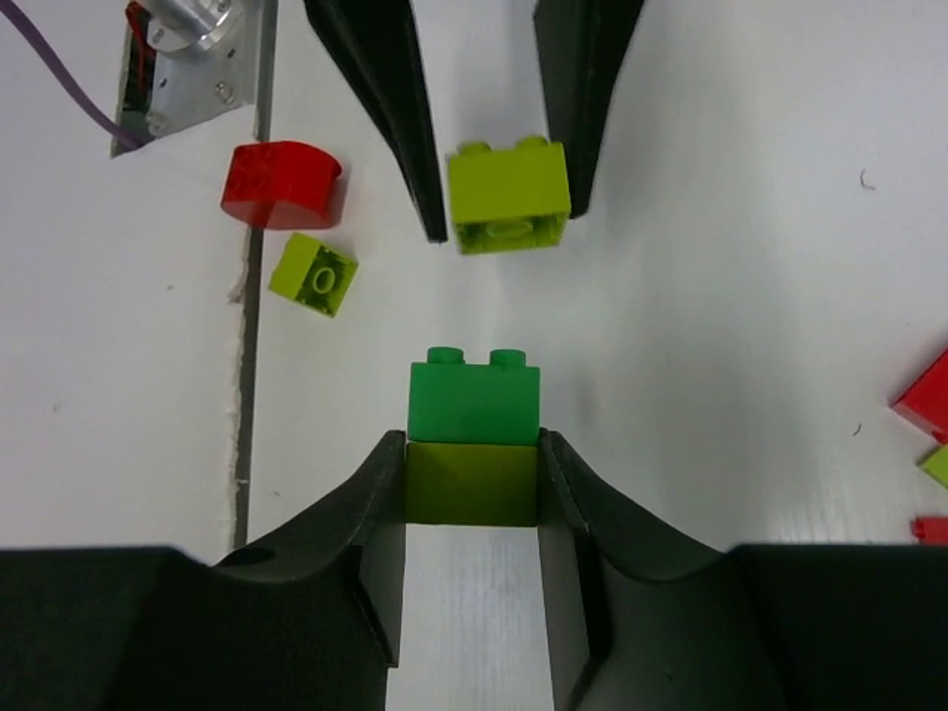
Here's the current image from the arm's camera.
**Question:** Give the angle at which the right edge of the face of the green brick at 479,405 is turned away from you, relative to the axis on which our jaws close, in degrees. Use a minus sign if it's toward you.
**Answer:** 0

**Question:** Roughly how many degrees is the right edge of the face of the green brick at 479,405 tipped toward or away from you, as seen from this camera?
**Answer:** 0°

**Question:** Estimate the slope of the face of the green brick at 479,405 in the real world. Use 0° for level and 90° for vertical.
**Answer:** 23°

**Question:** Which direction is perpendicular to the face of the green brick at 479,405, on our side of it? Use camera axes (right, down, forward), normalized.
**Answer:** [-0.01, -0.16, -0.99]

